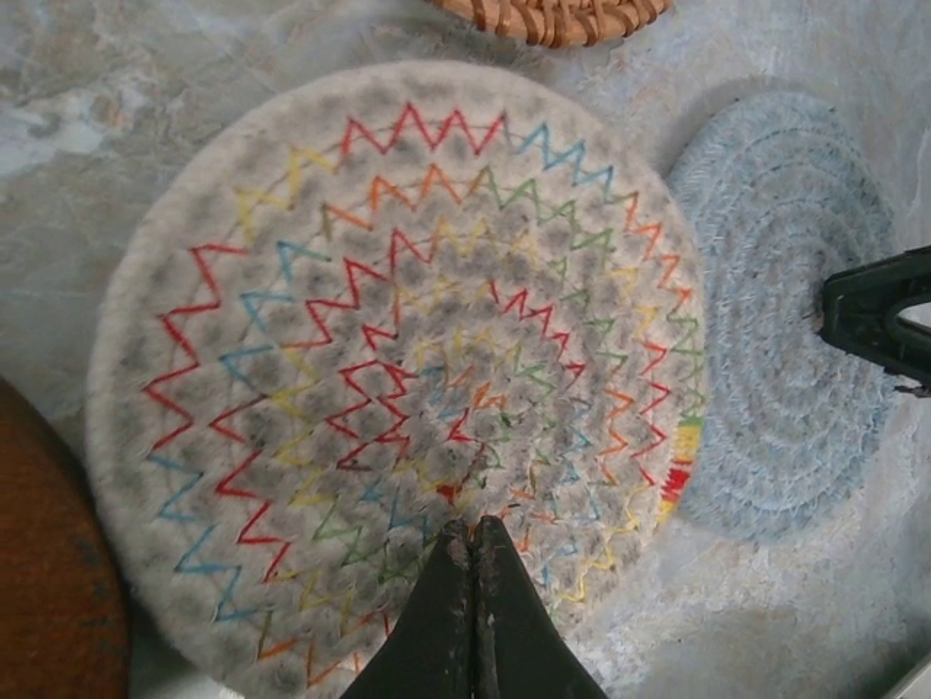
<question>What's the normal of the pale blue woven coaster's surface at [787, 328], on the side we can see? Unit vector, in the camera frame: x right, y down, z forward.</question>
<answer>x=0.48, y=0.07, z=-0.88</answer>
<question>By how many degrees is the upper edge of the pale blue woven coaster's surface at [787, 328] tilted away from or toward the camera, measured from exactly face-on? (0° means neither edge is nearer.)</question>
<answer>toward by 5°</answer>
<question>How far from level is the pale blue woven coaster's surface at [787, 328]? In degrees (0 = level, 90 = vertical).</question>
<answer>1°</answer>
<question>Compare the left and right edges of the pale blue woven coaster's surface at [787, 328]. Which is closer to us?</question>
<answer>left</answer>
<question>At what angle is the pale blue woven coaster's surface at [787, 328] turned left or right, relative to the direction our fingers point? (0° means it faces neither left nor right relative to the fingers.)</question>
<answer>right by 31°</answer>
